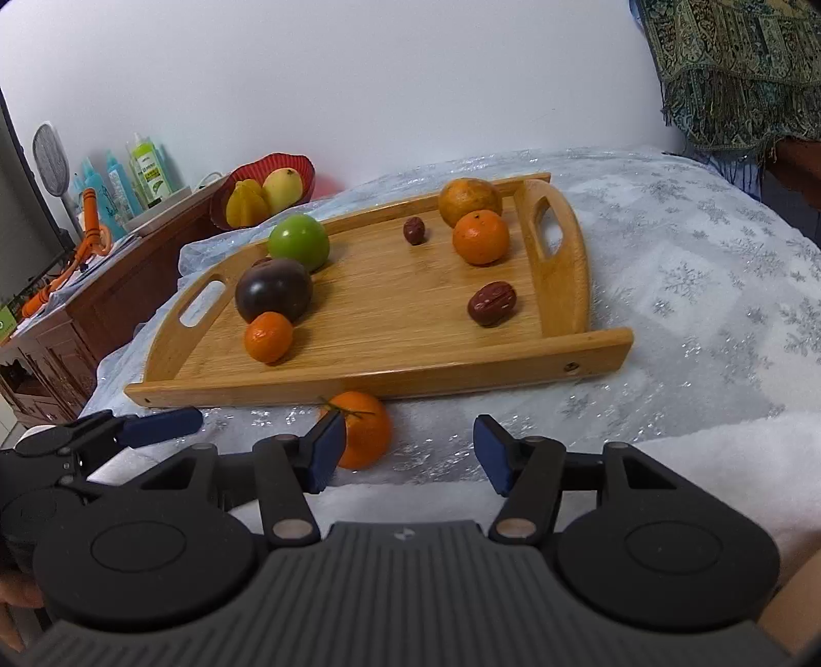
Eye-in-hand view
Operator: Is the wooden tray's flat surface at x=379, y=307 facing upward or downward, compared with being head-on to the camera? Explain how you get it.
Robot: Normal (right, down, forward): (-0.29, -0.74, -0.60)
Result: Upward.
